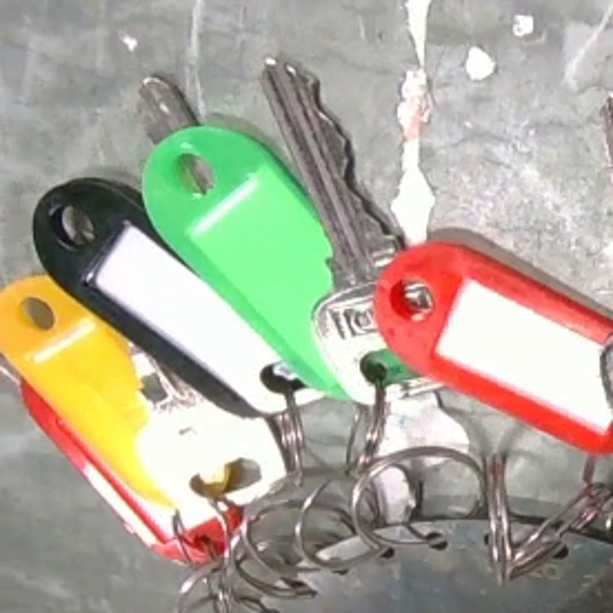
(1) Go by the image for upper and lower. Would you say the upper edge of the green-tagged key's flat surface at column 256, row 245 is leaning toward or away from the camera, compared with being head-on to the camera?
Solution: Toward.
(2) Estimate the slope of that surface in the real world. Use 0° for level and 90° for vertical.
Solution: 13°.
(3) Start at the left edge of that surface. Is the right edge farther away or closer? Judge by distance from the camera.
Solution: Closer.
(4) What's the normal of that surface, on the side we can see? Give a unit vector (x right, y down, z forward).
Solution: (-0.36, 0.35, -0.87)
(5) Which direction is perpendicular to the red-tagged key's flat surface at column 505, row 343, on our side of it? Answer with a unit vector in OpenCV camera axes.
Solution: (-0.48, 0.37, -0.80)
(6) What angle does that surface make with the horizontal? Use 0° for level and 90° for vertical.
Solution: 5°.
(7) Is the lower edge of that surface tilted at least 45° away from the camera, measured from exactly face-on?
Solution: No.
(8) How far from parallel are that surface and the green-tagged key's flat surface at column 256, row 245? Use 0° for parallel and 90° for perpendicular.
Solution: 8°.
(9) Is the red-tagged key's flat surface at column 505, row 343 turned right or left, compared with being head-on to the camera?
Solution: Left.
